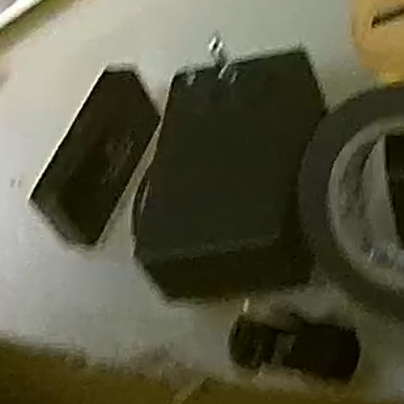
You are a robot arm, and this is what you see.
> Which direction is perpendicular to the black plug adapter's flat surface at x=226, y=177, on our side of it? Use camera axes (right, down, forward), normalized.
[-0.43, -0.55, -0.71]
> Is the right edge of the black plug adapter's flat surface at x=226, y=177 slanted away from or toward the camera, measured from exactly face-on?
toward
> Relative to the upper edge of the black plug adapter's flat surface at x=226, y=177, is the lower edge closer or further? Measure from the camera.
closer
